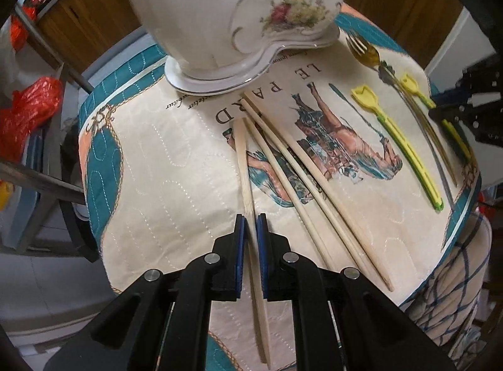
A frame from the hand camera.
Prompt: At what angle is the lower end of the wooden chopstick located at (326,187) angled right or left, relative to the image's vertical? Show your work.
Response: Ends: lower (392,291); upper (245,91)
Result: 36° right.

